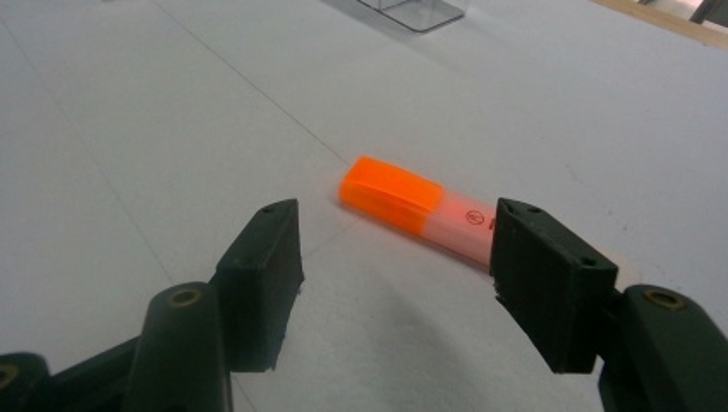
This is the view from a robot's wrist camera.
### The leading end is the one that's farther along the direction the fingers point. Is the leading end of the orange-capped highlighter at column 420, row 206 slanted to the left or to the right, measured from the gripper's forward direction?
Left.

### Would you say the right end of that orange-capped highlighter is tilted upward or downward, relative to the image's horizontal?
Down.

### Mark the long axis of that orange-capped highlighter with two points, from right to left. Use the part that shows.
column 499, row 240 and column 345, row 174

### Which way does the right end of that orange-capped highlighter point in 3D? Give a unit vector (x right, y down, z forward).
x=0.89, y=0.39, z=-0.24

